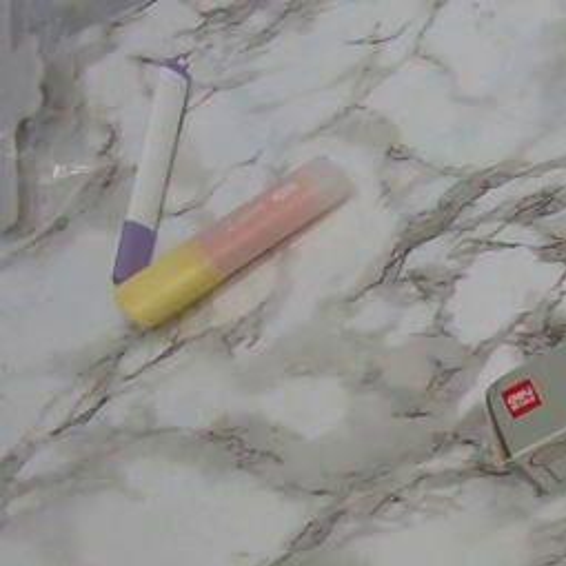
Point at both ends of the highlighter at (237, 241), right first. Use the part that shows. (340, 171) and (128, 315)
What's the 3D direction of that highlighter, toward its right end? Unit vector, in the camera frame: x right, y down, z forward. x=0.79, y=-0.61, z=-0.08
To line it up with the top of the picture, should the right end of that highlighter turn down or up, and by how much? Turn it down by 34°.
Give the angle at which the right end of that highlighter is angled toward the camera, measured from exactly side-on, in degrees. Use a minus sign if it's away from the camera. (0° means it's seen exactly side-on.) 5
